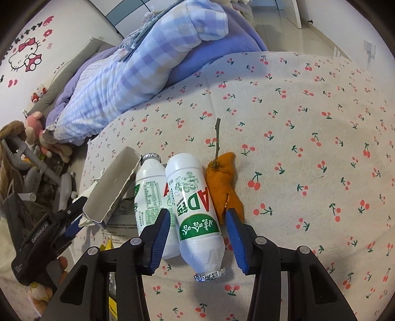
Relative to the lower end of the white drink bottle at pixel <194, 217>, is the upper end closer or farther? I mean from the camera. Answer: farther
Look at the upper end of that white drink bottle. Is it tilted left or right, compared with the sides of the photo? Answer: left
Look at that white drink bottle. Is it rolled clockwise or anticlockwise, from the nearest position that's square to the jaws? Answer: anticlockwise
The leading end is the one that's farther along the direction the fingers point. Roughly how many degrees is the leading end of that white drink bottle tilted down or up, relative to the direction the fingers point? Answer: up by 47 deg
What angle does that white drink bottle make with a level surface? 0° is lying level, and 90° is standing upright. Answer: 0 deg
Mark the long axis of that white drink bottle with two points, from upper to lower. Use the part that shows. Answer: <181, 153> and <209, 279>
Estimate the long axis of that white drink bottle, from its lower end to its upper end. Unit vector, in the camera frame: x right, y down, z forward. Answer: (-0.21, -0.82, 0.54)
